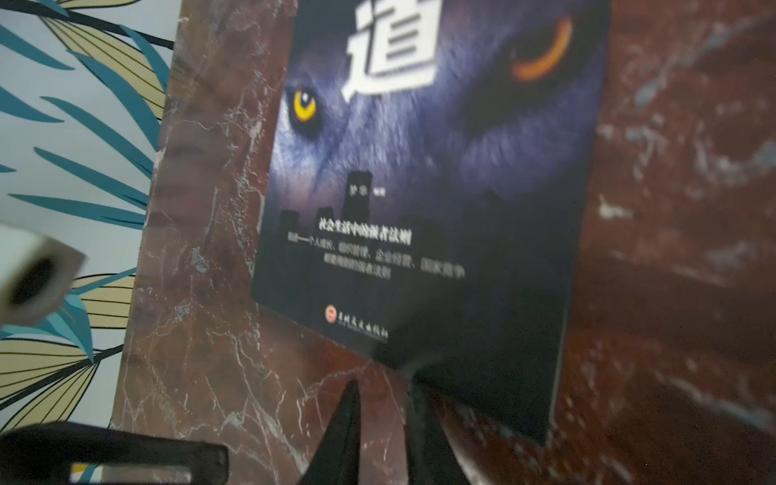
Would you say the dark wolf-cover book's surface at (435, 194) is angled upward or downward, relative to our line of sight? Upward
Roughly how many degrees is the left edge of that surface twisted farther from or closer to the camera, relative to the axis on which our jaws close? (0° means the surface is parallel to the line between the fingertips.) 35° farther from the camera
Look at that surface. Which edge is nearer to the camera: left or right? The right edge
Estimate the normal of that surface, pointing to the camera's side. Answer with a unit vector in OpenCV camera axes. [-0.56, -0.08, -0.83]
